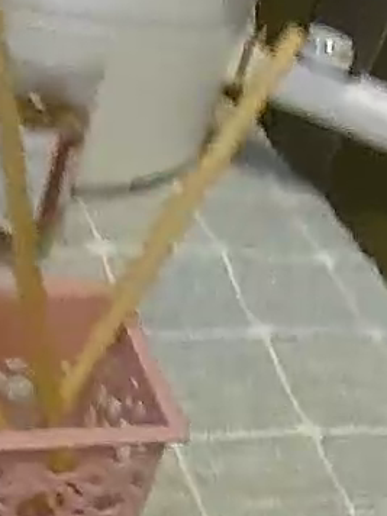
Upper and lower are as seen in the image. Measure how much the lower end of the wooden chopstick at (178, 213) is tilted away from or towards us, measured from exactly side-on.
Towards by 6°.
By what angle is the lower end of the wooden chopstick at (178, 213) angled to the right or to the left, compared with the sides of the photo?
Left by 33°.
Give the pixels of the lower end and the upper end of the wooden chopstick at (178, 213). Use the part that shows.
(60, 407) and (303, 27)
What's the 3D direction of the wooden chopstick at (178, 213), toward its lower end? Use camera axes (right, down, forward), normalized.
x=-0.52, y=0.85, z=-0.07
